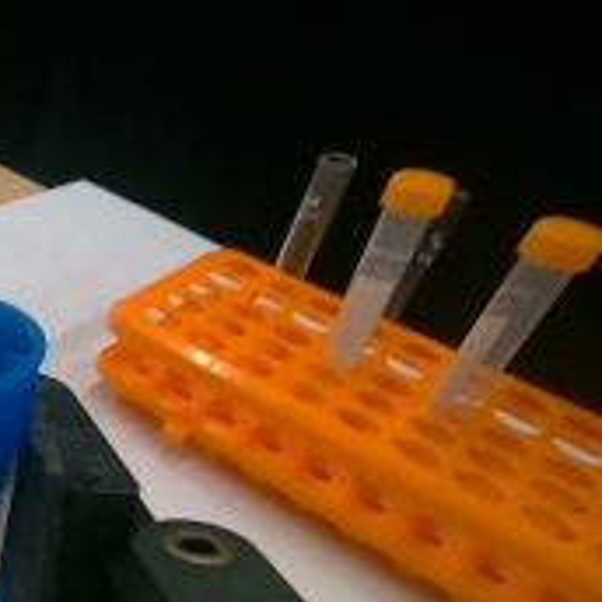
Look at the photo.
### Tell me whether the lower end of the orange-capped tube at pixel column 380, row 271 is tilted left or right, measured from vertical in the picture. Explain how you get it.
Ends: lower column 336, row 363; upper column 428, row 170
Result: Left

